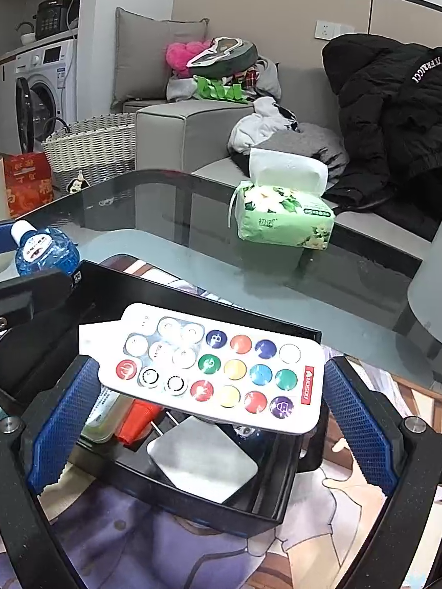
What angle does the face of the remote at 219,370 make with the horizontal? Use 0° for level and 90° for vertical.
18 degrees.

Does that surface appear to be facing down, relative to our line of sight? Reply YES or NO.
NO

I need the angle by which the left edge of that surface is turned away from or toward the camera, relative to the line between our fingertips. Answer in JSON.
{"direction": "away", "degrees": 1}

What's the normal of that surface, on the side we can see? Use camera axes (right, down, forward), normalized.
x=0.02, y=-0.54, z=-0.84

